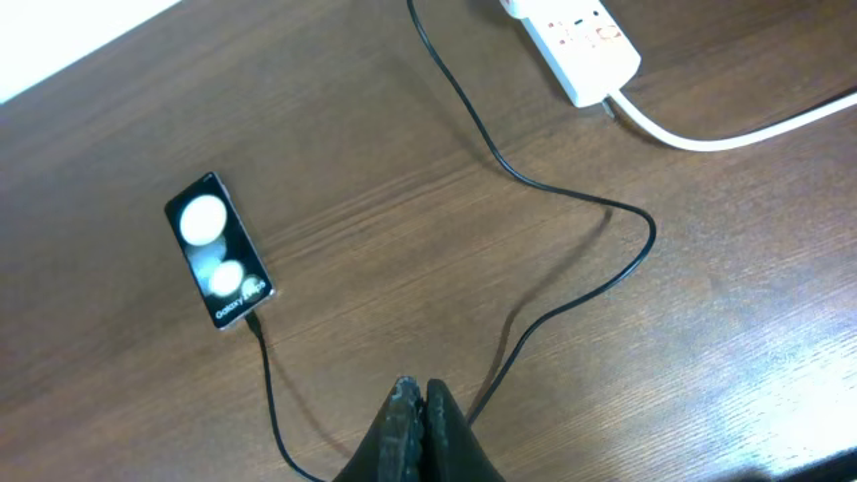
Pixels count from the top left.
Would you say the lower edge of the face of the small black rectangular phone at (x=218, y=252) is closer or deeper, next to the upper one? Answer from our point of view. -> closer
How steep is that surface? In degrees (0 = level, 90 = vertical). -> 1°
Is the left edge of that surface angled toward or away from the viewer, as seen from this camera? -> away
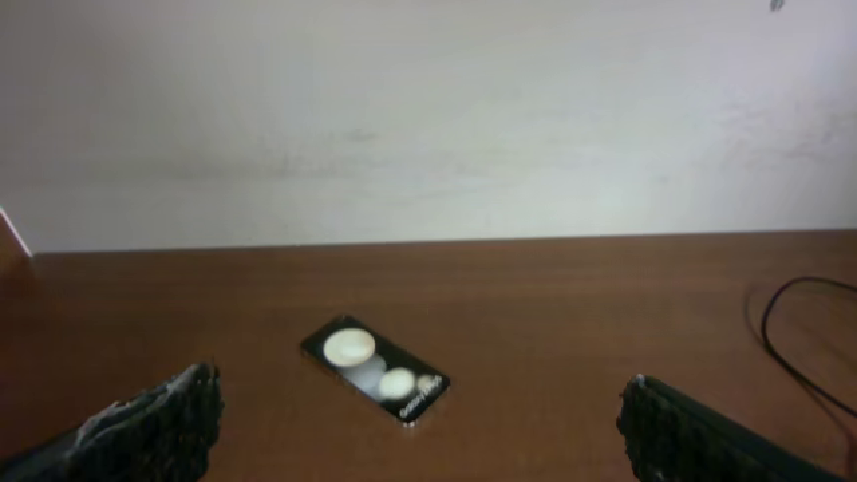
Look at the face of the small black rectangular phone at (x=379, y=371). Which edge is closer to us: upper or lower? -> lower
